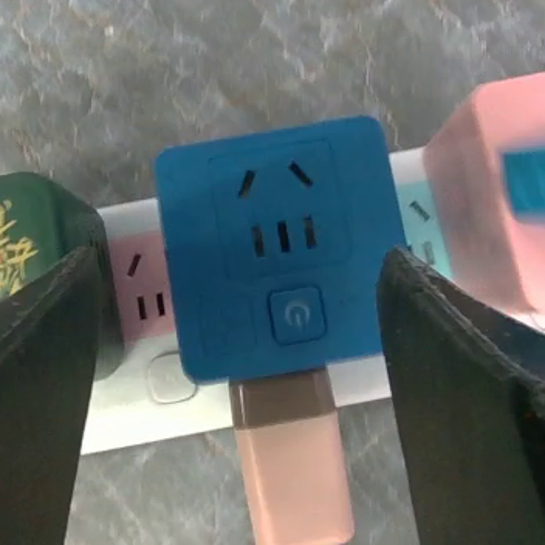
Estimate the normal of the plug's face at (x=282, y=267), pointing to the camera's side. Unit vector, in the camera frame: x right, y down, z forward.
x=0.02, y=-0.08, z=-1.00
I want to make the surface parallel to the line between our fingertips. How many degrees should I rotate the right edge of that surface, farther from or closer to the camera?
Turn it 1 deg farther from the camera
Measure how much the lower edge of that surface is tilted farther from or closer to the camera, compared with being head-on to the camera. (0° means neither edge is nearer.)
5 deg closer to the camera
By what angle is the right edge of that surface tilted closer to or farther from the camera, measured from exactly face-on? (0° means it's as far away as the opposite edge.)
2 deg farther from the camera
